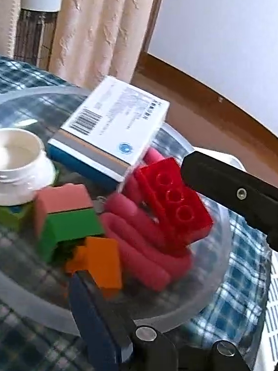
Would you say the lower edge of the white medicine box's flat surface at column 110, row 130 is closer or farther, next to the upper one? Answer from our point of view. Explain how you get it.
Normal (right, down, forward): [0.22, -0.52, -0.82]
Result: closer

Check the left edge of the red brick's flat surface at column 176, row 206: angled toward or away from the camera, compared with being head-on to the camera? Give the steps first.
Normal (right, down, forward): [0.08, -0.61, -0.79]
Result: toward

